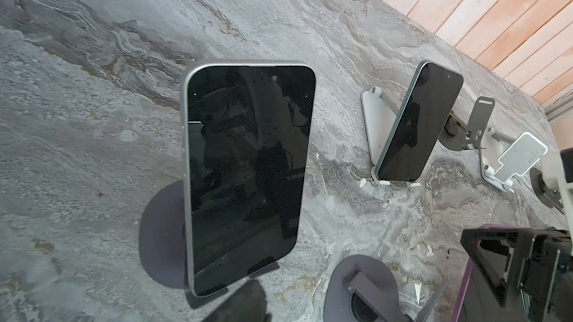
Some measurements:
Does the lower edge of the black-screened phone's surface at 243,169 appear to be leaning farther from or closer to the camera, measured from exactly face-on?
Farther
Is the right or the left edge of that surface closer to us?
Left
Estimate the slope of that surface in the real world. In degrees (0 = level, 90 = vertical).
54°
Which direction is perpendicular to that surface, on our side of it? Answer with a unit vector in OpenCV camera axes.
x=0.50, y=0.48, z=-0.72
